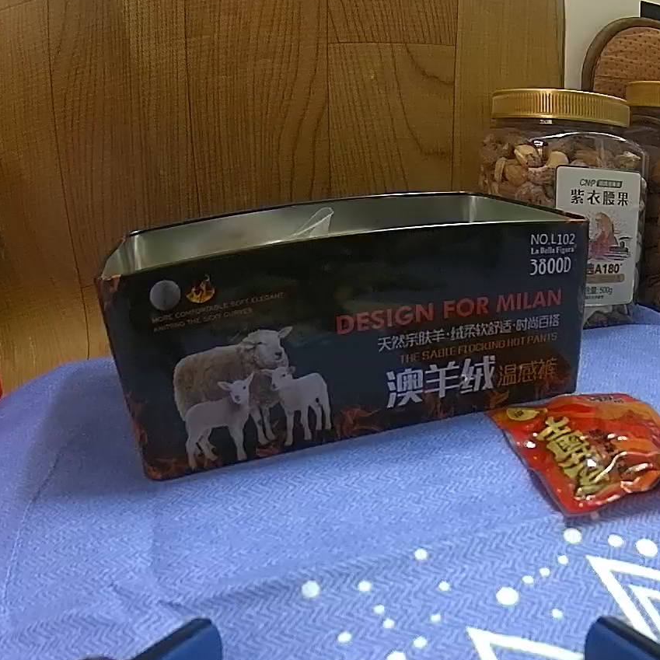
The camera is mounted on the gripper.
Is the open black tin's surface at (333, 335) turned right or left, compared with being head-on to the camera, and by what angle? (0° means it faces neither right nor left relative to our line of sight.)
15° right
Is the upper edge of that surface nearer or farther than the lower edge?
nearer
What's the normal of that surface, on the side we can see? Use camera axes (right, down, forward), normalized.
x=0.25, y=0.29, z=-0.93
